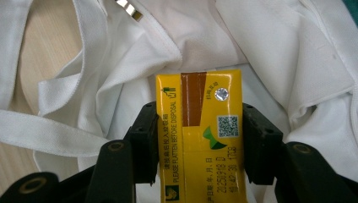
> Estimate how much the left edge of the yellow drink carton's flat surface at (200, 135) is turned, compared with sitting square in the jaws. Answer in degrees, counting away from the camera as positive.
-1
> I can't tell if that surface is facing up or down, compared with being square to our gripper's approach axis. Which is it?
Up
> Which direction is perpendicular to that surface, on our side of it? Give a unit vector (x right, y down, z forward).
[0.02, -0.02, -1.00]
